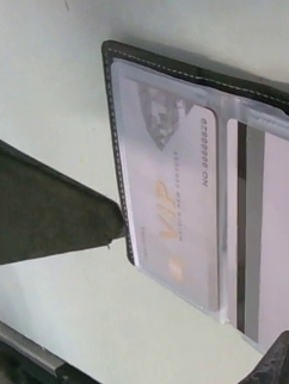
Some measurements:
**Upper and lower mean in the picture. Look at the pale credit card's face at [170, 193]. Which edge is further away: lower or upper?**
the lower edge

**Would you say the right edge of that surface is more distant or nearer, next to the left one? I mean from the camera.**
nearer

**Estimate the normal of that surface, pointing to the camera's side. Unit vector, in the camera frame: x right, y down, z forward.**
(-0.83, 0.27, -0.49)

